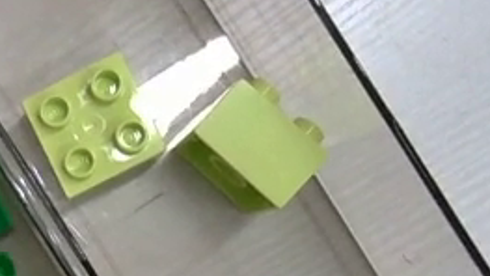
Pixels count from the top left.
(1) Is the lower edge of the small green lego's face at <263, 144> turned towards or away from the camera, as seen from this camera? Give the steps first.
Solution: Normal (right, down, forward): [0.23, -0.15, -0.96]
Result: towards the camera
